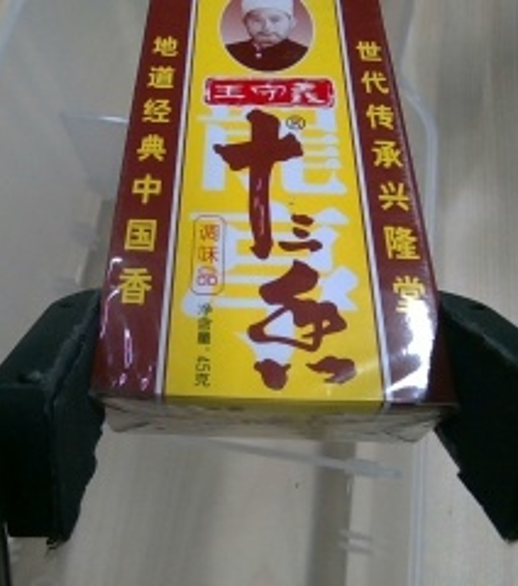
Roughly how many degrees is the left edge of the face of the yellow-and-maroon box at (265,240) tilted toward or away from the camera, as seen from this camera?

5° toward.

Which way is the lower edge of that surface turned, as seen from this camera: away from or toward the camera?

Toward.

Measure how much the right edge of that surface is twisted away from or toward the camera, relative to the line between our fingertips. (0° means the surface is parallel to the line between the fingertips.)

0°.

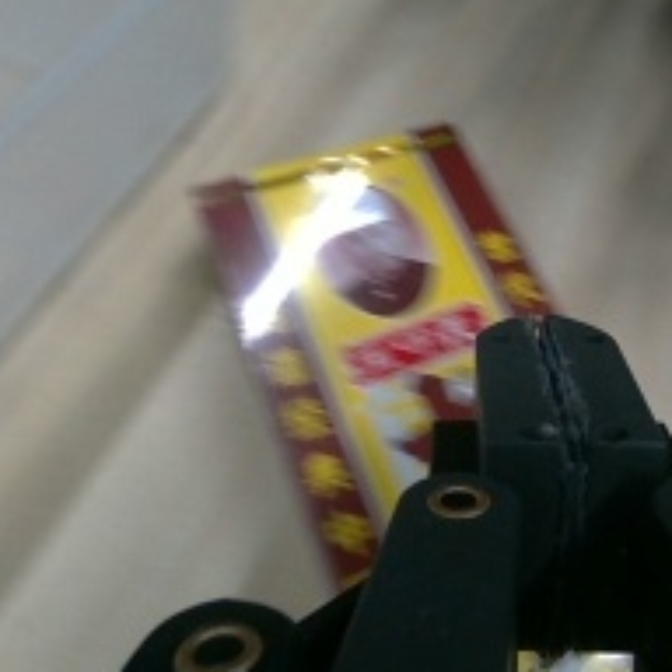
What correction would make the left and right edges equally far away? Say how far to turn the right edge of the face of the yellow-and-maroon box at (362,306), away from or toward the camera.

Turn it 1° away from the camera.

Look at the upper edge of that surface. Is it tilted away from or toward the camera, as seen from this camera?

Away.

